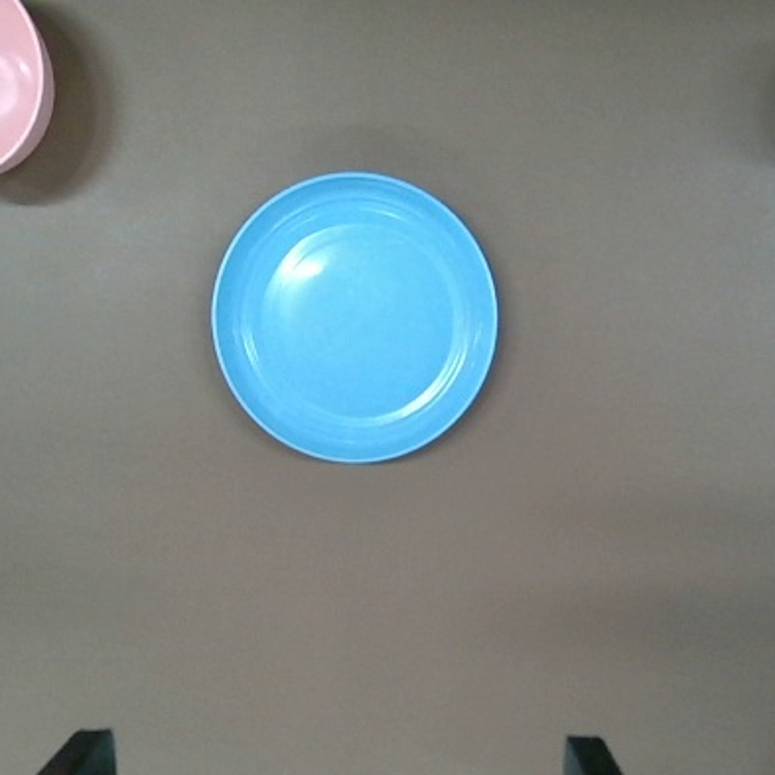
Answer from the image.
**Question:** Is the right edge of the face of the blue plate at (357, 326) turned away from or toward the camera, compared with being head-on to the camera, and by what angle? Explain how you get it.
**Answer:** Normal (right, down, forward): x=-0.05, y=0.07, z=-1.00
Result: toward the camera by 5°

